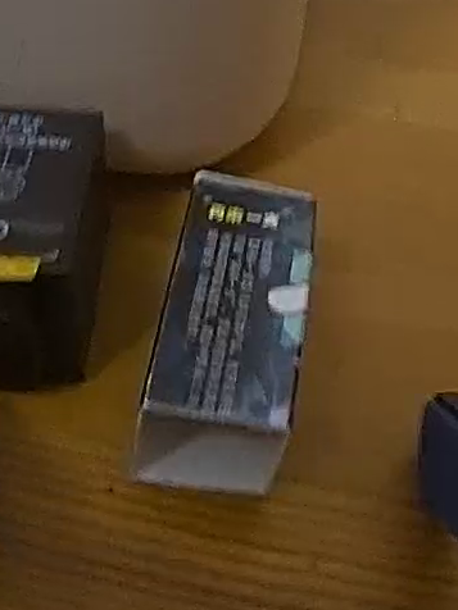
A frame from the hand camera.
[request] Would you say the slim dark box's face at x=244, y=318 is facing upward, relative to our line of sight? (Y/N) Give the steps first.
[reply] Normal (right, down, forward): [0.01, -0.60, -0.80]
Result: Y
